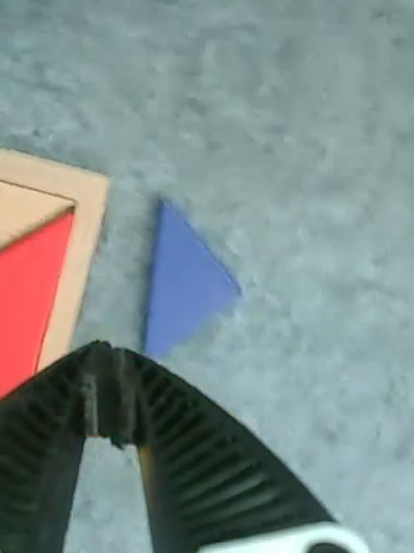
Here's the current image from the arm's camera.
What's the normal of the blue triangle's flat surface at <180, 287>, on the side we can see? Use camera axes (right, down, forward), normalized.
x=0.20, y=0.45, z=-0.87
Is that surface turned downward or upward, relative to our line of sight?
down
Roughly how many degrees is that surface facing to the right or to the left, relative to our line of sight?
10 deg right
